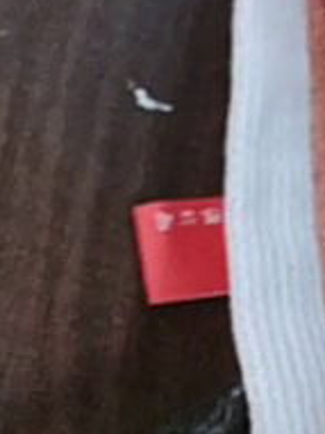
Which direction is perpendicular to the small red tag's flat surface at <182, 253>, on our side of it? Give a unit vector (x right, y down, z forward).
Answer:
(0.12, -0.25, -0.96)
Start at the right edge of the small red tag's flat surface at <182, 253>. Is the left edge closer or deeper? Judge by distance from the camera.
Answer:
Closer.
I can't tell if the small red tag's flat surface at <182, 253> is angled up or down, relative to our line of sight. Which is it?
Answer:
Up.
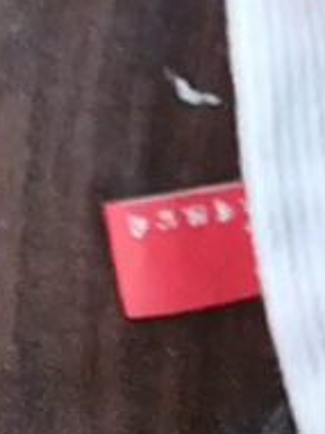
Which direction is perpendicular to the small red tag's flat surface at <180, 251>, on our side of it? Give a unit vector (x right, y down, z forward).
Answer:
(-0.03, -0.01, -1.00)
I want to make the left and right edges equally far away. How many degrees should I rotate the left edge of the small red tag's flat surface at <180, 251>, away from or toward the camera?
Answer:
Turn it 1 degree toward the camera.
